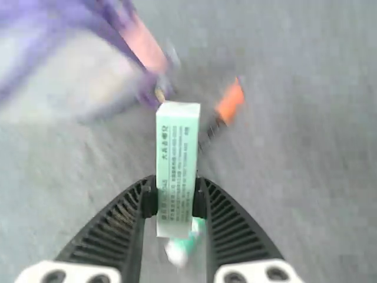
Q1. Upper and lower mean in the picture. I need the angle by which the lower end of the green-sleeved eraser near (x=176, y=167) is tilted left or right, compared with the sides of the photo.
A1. 2° left.

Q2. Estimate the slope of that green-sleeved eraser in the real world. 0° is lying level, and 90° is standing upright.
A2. 39°.

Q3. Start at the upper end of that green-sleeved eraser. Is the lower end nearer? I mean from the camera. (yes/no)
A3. No.

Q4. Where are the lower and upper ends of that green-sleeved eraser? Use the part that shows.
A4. (x=174, y=237) and (x=177, y=101)

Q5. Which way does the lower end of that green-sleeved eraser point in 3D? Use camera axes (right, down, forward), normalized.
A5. x=-0.04, y=0.91, z=0.41

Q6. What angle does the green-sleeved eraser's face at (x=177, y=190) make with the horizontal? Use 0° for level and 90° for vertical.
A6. 39°.

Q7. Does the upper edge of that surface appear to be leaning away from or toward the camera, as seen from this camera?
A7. Toward.

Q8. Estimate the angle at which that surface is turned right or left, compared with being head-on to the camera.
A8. 7° left.

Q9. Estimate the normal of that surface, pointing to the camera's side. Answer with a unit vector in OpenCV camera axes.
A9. x=-0.06, y=0.38, z=-0.92

